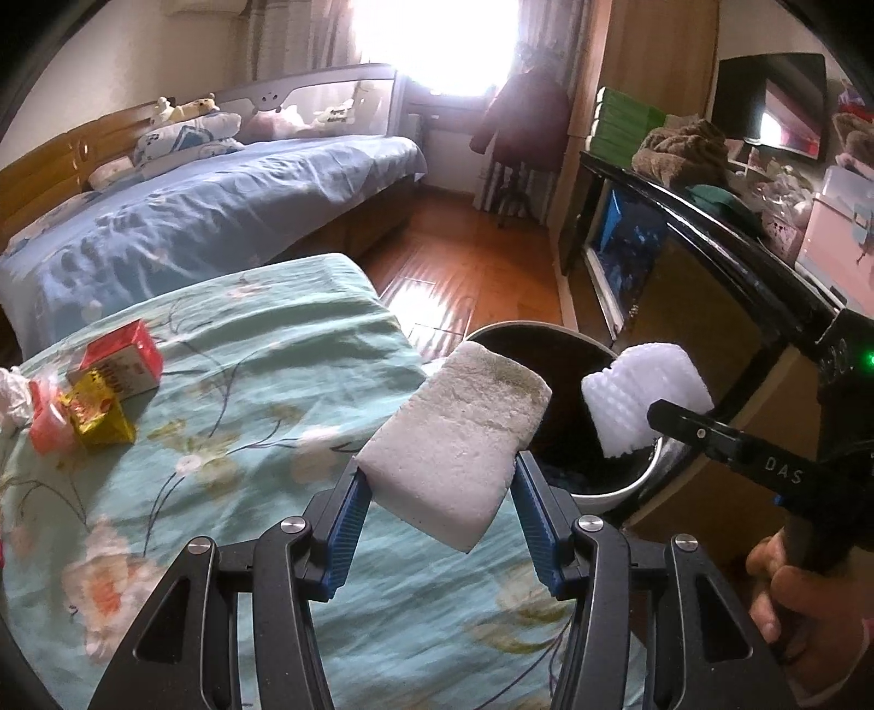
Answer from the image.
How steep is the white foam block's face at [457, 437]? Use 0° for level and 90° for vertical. 2°
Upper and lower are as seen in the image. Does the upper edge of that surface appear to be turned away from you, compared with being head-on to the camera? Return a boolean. true
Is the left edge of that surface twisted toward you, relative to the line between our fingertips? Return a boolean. true
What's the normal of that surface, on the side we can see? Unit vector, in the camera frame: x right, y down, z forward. [0.14, -0.72, -0.68]
